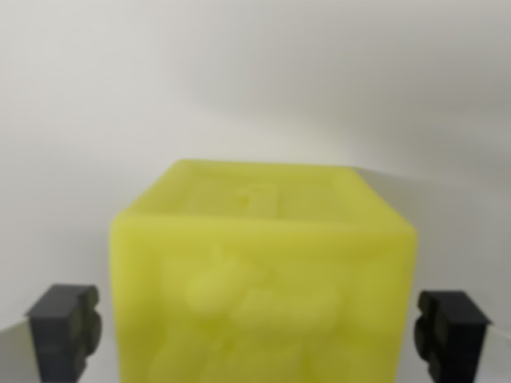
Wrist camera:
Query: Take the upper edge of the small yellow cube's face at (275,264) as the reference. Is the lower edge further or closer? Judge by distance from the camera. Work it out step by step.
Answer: Normal (right, down, forward): [0.03, 0.25, -0.97]
Result: further
